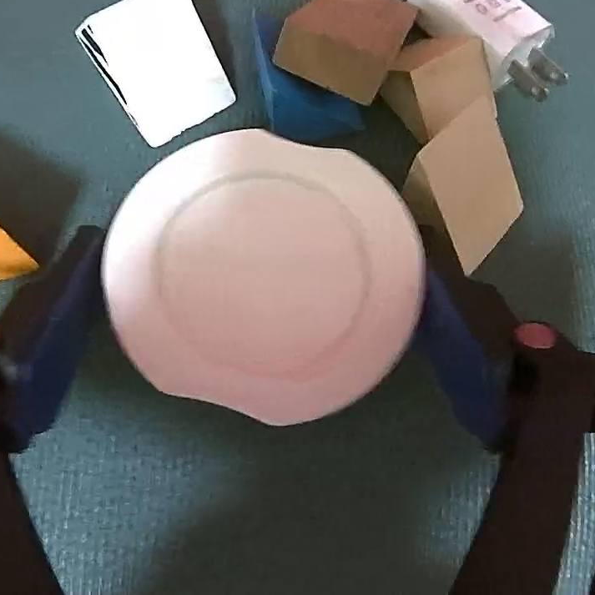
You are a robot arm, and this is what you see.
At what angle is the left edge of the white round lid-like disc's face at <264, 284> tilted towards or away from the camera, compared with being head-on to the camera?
0 deg
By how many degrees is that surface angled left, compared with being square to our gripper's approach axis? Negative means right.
2
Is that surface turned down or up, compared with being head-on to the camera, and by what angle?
up by 9 deg
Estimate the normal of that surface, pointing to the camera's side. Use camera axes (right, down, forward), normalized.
[0.06, -0.12, -0.99]
